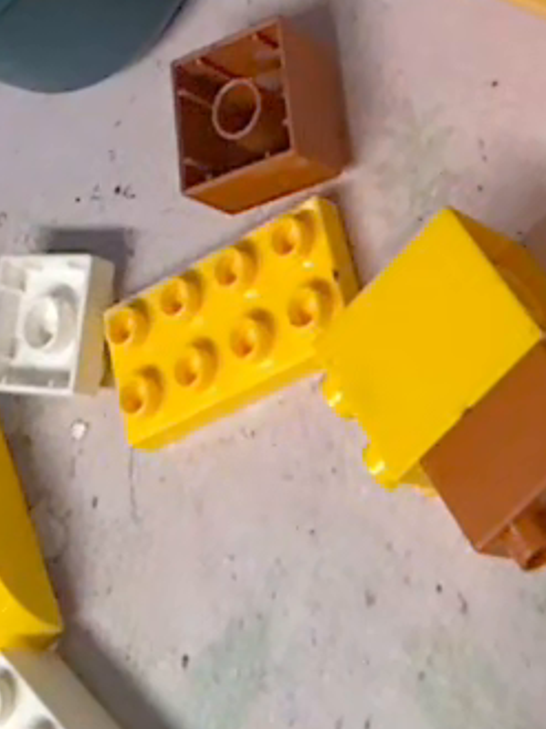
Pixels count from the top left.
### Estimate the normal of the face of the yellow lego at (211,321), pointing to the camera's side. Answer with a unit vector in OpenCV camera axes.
x=-0.57, y=-0.14, z=-0.81

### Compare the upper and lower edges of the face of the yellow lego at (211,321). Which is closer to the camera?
the lower edge

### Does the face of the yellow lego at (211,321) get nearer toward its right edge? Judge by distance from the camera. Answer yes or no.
yes

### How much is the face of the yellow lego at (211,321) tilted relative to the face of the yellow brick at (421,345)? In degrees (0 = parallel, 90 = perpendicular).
1°

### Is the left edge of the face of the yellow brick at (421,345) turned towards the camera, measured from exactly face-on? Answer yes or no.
no

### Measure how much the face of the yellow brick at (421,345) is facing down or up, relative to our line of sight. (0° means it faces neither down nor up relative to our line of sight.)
up by 10°

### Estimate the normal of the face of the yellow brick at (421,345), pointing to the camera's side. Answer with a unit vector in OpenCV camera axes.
x=-0.57, y=-0.15, z=-0.81

